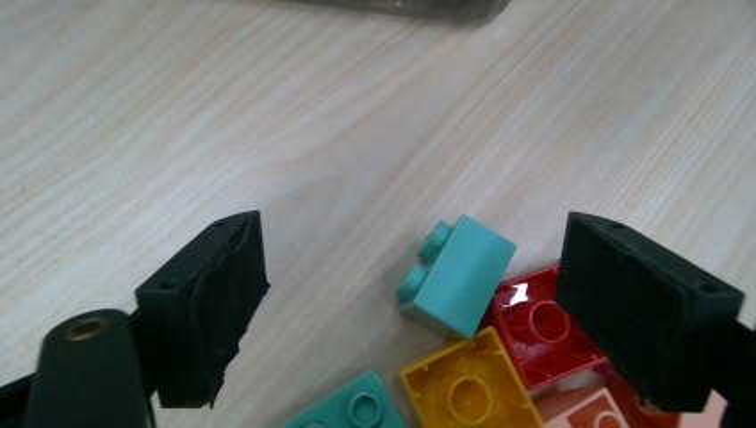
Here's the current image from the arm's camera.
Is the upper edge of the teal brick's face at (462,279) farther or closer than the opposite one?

farther

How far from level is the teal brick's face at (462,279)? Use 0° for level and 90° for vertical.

0°

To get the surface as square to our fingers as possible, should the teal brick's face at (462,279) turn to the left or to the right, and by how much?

turn it left by 5°

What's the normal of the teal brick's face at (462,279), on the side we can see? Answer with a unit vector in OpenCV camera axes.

(0.07, -0.30, -0.95)

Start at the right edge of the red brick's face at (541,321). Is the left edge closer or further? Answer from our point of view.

closer

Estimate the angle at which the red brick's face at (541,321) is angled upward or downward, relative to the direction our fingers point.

up by 31°

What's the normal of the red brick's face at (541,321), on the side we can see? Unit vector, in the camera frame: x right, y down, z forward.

(0.12, -0.23, -0.97)

